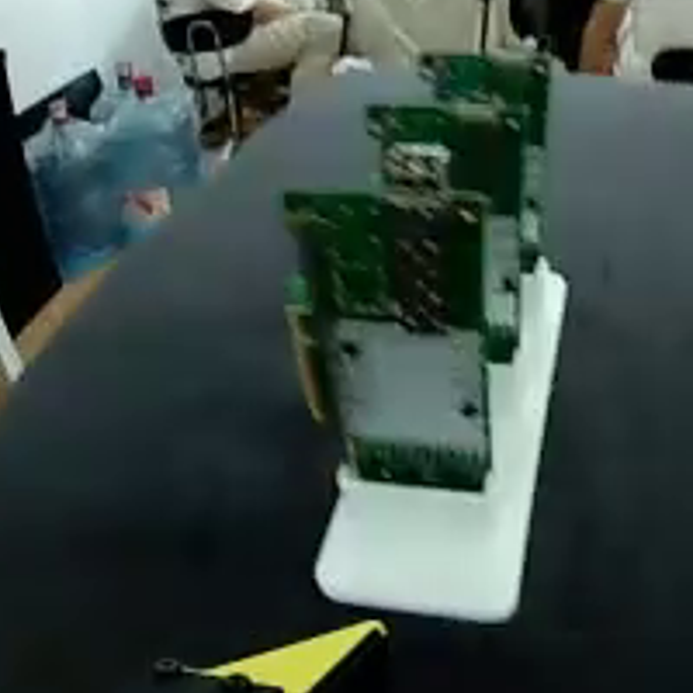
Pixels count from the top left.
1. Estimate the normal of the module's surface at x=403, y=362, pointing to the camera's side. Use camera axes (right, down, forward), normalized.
[-0.31, 0.58, -0.75]
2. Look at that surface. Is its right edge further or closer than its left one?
closer
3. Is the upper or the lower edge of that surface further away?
lower
